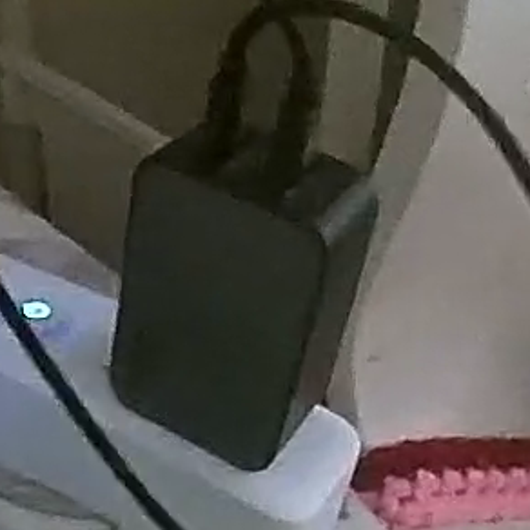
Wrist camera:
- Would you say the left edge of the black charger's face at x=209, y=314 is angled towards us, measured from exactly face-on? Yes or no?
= no
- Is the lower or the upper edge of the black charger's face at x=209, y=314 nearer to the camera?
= upper
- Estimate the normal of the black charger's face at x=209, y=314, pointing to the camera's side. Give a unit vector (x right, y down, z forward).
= (-0.31, 0.40, -0.86)
